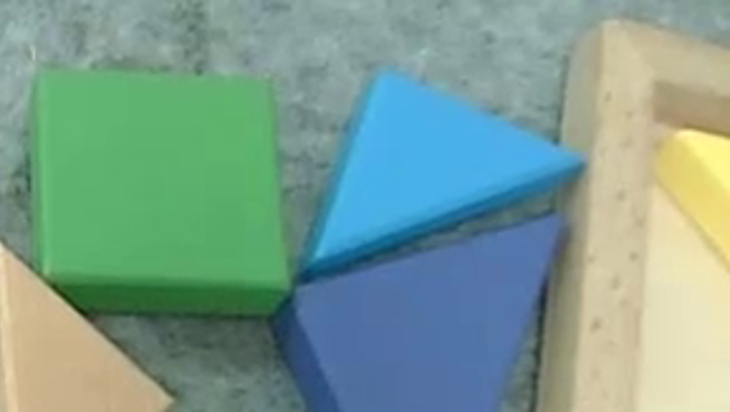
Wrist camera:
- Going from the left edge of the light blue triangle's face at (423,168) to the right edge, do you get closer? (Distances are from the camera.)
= no
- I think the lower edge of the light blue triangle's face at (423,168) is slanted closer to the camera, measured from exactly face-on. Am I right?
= yes
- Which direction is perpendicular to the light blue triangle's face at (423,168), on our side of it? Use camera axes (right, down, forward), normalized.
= x=0.41, y=-0.49, z=-0.77
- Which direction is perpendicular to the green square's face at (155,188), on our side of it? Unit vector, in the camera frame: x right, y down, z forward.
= x=0.39, y=-0.52, z=-0.76
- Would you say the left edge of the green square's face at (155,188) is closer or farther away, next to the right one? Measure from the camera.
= closer
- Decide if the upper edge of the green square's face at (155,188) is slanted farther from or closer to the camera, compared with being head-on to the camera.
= farther
